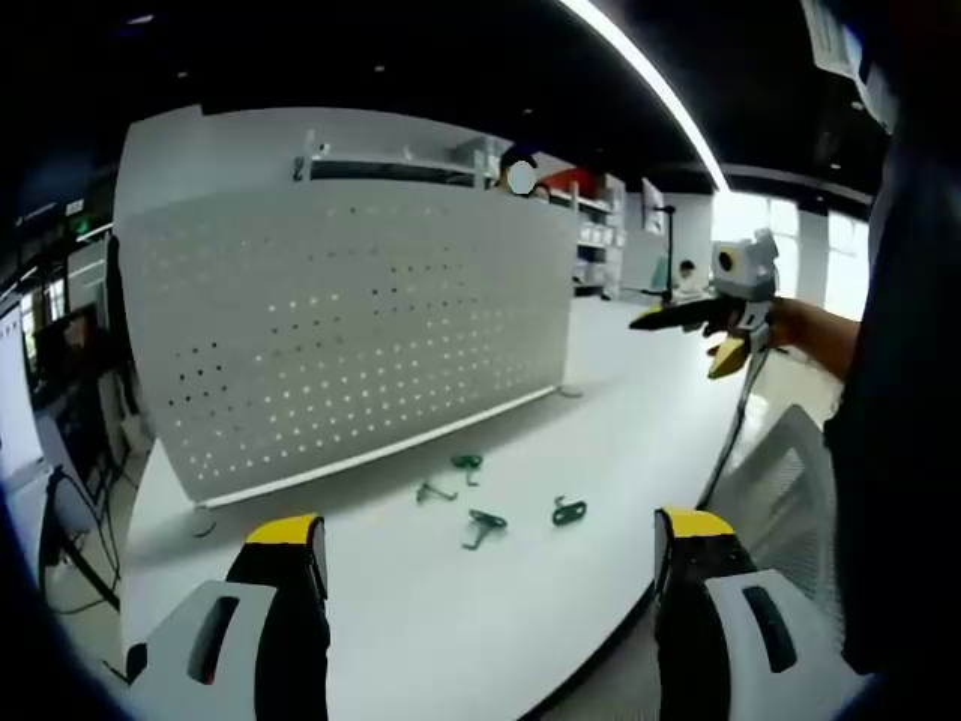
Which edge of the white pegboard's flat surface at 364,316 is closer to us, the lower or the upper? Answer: The upper edge
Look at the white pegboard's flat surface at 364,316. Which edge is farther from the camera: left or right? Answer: The right edge
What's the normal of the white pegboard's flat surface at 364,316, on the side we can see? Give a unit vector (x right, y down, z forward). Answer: x=0.62, y=0.26, z=-0.74
